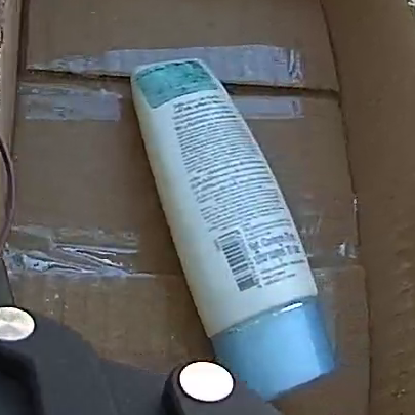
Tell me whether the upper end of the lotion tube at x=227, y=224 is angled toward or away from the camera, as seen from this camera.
away from the camera

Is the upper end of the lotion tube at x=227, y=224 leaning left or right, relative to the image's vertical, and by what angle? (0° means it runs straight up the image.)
19 deg left

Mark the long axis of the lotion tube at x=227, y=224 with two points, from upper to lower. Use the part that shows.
x=161, y=55 and x=280, y=397

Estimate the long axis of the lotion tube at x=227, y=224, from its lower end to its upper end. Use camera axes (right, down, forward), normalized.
x=-0.34, y=-0.88, z=0.35

